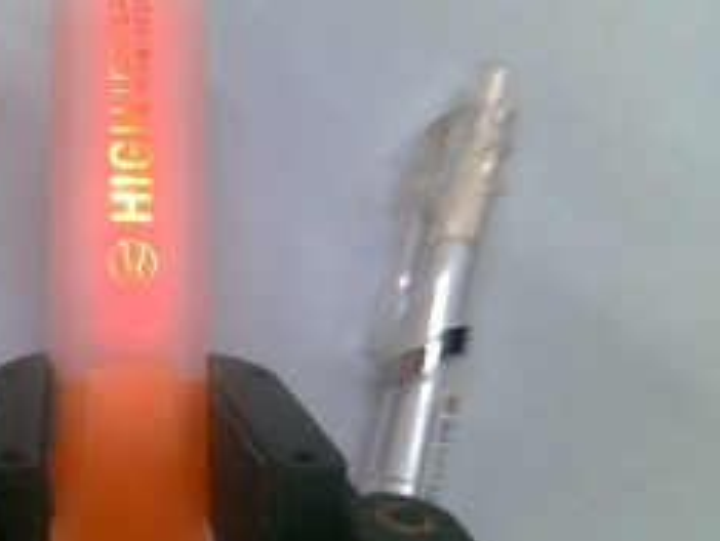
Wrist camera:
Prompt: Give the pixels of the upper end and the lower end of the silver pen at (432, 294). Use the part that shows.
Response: (474, 69) and (394, 497)

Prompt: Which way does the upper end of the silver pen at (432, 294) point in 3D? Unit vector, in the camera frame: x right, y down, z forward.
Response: (0.15, -0.92, 0.36)

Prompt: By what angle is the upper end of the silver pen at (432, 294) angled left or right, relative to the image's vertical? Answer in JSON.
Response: {"direction": "right", "degrees": 11}

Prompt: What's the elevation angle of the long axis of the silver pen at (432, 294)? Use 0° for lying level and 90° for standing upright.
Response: 0°

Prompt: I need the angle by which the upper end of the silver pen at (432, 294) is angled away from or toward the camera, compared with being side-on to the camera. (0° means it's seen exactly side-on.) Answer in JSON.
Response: {"direction": "away", "degrees": 22}

